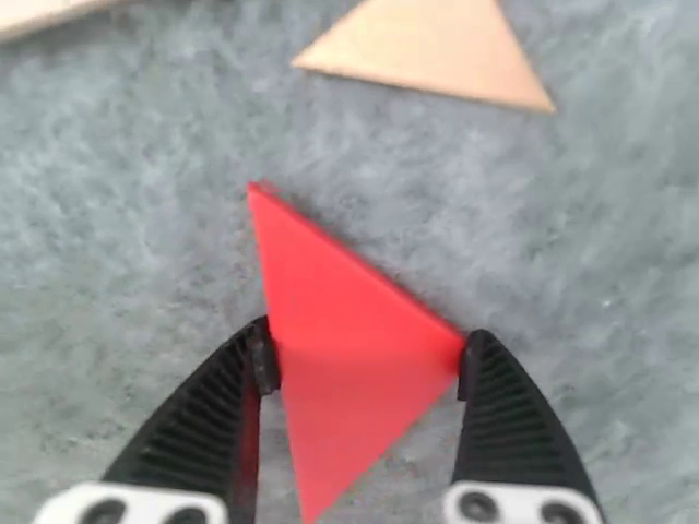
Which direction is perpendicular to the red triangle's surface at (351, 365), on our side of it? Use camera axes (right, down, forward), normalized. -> [-0.01, 0.43, -0.90]
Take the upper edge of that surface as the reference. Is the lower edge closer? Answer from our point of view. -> No.
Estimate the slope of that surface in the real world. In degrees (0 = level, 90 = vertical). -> 1 degree.
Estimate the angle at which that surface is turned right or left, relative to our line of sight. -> 0 degrees.
